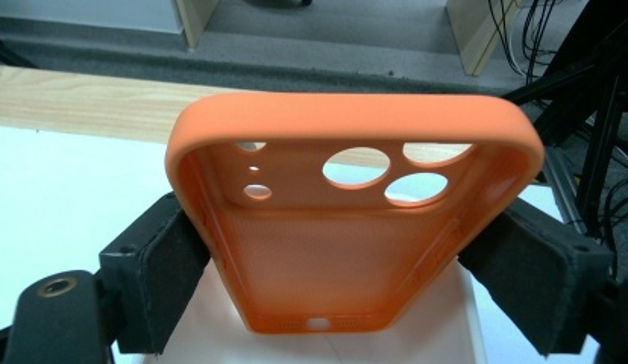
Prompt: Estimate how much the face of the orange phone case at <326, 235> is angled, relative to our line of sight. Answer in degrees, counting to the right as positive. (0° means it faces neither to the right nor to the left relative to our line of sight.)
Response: 5

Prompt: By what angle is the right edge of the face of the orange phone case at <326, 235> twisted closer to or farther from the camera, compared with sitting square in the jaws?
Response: 1° farther

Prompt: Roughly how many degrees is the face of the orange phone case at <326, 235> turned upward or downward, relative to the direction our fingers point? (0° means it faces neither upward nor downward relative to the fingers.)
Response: 31° down

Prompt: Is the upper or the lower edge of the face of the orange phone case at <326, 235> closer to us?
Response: upper

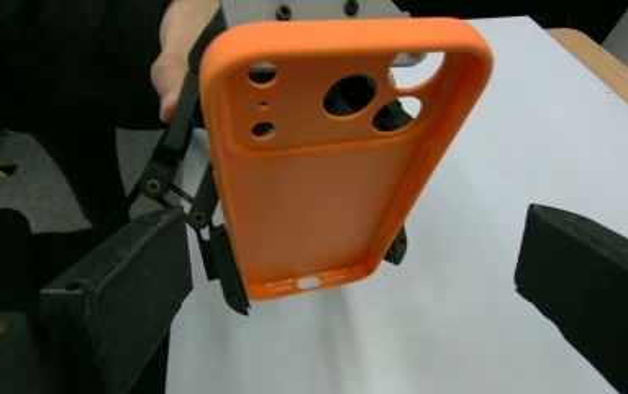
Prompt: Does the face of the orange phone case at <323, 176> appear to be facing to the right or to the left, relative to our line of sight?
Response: right

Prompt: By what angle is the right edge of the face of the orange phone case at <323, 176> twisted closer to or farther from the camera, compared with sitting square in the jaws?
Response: 13° farther

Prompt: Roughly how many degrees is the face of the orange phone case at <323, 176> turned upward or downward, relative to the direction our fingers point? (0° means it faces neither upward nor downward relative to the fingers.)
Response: 38° down

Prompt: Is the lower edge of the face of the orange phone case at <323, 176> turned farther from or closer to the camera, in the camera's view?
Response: farther

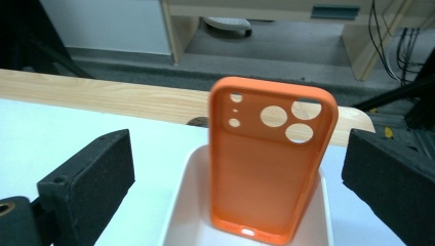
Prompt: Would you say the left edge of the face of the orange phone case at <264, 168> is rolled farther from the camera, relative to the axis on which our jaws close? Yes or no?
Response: yes

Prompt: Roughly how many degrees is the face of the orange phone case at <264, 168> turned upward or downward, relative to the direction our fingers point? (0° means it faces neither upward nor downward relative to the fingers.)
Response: 16° down

